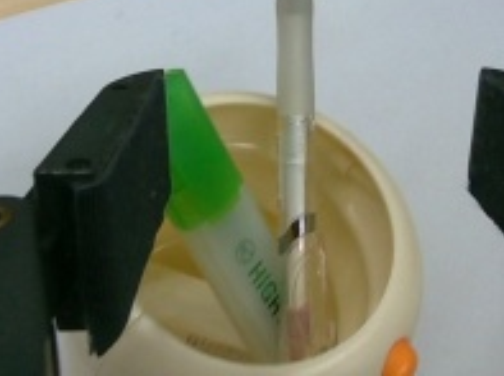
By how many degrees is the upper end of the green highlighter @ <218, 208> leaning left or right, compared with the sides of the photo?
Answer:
Left by 20°
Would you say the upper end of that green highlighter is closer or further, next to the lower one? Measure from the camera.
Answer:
Closer
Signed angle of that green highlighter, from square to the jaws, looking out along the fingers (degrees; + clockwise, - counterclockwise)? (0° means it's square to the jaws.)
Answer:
-17
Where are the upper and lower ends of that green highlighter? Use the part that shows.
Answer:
<167, 70> and <274, 360>
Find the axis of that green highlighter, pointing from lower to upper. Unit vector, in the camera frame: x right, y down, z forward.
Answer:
x=-0.30, y=-0.85, z=-0.44
